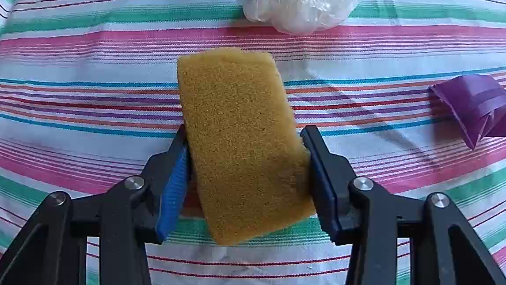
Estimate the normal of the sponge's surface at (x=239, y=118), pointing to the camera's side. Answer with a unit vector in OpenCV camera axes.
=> [0.01, -0.01, -1.00]
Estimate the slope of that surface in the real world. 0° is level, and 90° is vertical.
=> 7 degrees
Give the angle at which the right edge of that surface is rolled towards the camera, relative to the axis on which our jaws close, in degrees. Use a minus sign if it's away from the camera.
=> 1
